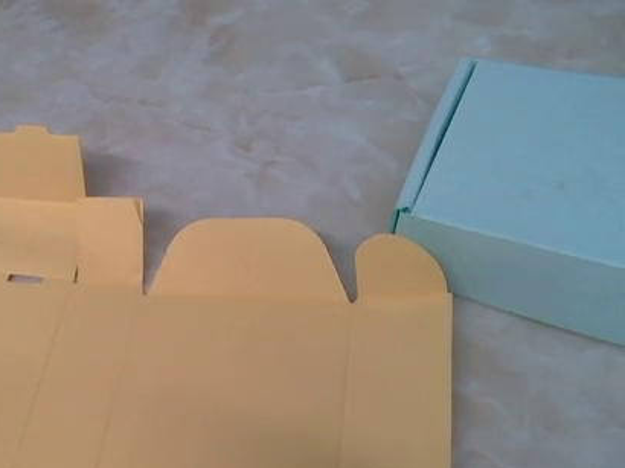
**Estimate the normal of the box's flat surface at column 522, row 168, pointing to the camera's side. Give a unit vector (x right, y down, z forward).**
x=0.02, y=-0.64, z=-0.77

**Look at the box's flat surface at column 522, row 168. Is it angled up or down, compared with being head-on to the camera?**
Up.

